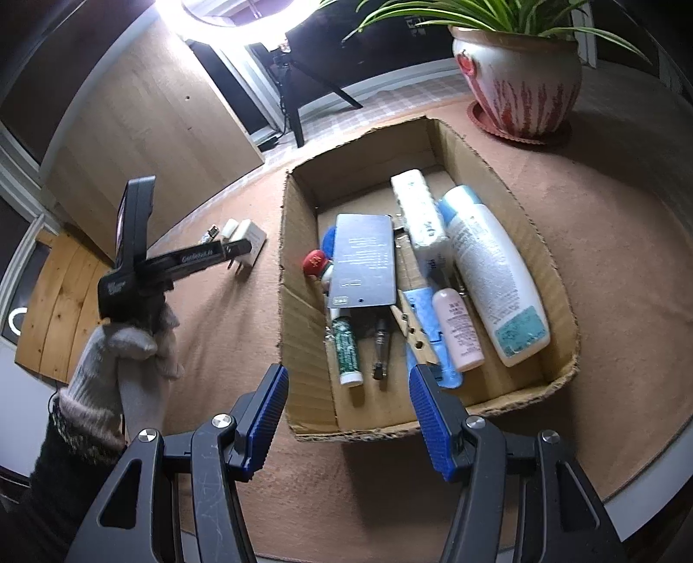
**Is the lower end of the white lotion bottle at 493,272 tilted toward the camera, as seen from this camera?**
yes

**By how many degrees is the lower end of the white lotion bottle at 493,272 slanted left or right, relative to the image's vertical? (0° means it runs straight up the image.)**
25 degrees right

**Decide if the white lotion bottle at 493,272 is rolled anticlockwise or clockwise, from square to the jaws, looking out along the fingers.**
anticlockwise

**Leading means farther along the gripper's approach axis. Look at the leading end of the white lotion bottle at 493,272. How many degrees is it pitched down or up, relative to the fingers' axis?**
45 degrees up

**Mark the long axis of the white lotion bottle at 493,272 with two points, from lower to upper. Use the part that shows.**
527,359 and 449,190

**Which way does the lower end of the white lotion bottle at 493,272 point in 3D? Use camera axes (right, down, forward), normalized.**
[0.13, 0.82, -0.55]

